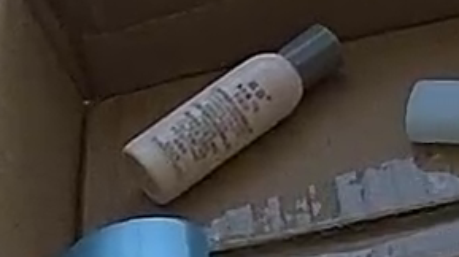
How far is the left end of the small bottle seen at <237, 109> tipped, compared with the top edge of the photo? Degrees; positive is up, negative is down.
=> -36
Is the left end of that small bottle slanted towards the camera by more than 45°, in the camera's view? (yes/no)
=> no
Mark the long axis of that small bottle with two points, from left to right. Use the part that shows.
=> <139, 182> and <336, 37>
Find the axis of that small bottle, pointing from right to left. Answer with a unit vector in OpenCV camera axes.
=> x=-0.74, y=0.56, z=-0.37
